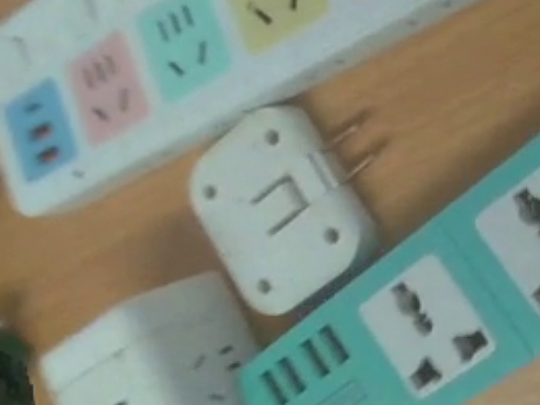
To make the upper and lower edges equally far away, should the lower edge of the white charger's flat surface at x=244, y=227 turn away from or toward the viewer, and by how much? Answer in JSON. {"turn": "toward", "degrees": 12}
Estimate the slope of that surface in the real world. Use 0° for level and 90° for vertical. 2°.
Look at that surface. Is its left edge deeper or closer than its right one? Deeper.
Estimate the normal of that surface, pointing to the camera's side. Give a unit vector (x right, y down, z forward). (-0.59, 0.14, -0.80)
